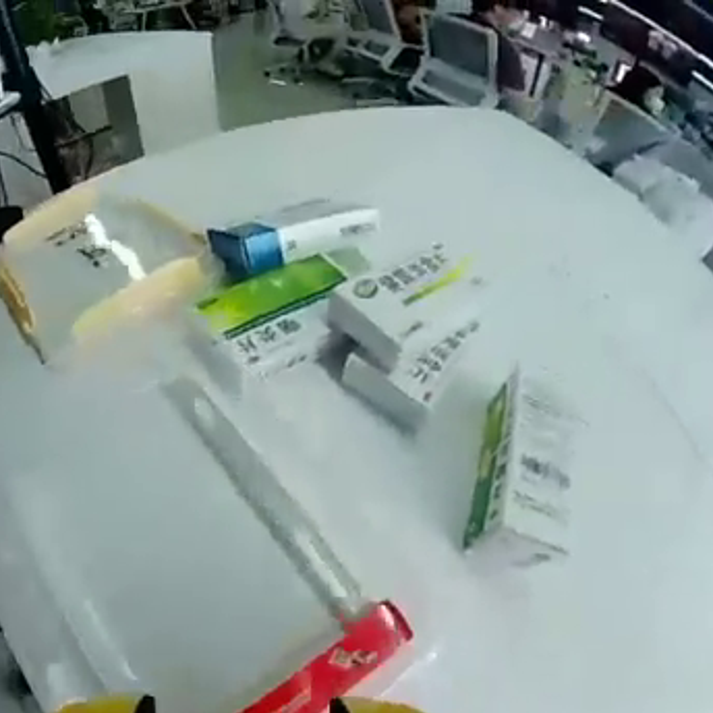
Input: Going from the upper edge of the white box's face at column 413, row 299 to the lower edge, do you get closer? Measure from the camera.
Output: yes
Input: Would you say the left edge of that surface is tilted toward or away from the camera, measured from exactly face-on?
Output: toward
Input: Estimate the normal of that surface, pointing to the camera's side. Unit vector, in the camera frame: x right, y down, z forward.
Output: (0.18, -0.62, -0.76)
